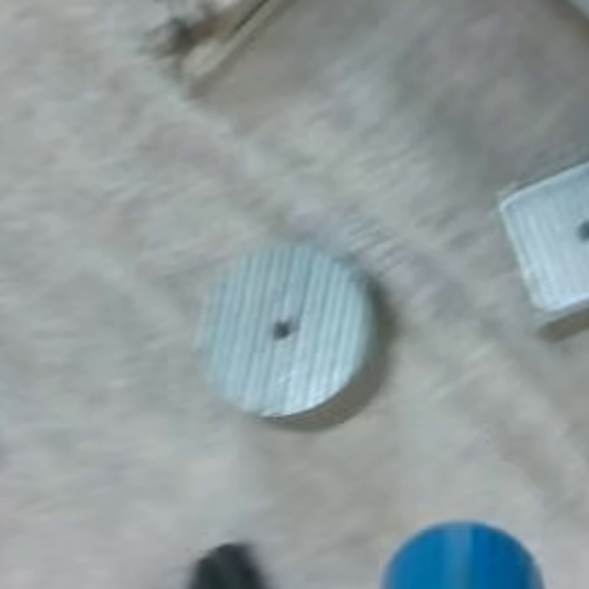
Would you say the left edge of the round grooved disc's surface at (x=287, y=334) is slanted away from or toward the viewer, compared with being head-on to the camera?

Away from the viewer.

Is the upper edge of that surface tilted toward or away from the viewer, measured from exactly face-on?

Away from the viewer.

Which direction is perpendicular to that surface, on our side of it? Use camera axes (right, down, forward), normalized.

(-0.28, -0.26, -0.92)

